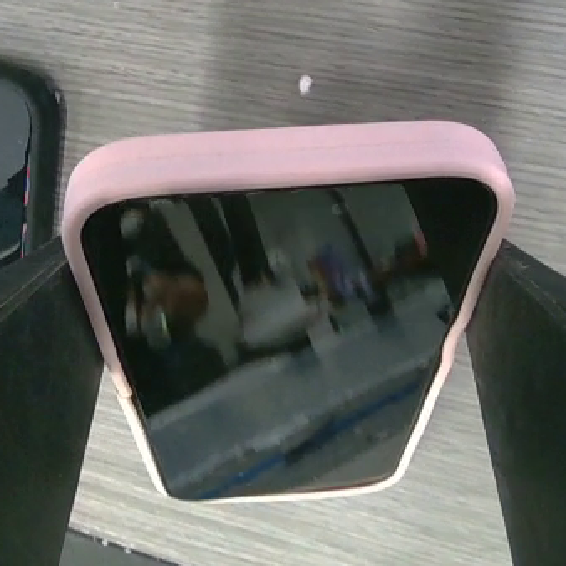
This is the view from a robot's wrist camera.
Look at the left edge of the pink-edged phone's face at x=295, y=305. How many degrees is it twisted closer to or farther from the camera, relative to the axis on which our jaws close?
closer by 5 deg
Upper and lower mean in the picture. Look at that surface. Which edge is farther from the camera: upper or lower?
lower
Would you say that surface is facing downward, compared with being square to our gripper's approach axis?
no
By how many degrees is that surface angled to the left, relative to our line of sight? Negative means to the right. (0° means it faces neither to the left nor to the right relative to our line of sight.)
-7
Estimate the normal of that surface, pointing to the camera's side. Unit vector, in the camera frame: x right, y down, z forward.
[0.07, 0.76, -0.65]
